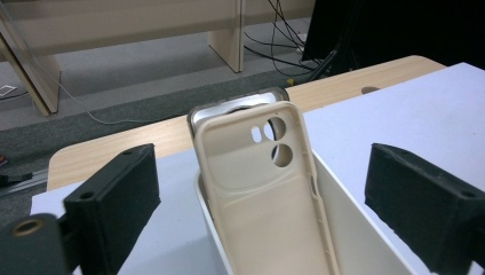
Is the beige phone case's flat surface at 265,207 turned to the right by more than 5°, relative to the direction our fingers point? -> Yes.
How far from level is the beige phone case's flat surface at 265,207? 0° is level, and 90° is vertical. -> 48°.
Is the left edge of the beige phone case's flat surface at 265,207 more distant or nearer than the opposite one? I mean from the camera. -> Nearer.
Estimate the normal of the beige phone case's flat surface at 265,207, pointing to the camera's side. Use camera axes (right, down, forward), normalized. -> [0.33, -0.03, -0.94]
